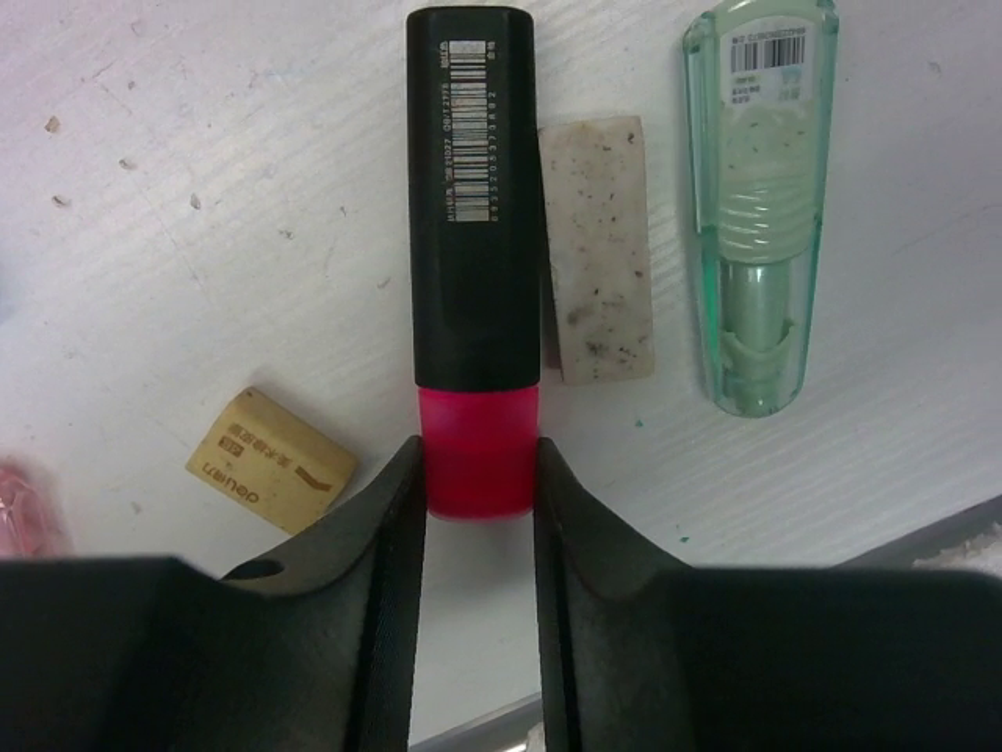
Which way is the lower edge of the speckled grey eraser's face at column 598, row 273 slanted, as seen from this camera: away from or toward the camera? away from the camera
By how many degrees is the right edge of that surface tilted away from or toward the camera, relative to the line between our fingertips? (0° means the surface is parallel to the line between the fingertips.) 5° toward the camera
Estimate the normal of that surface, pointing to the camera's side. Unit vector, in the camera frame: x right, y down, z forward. [-0.09, 0.36, -0.93]
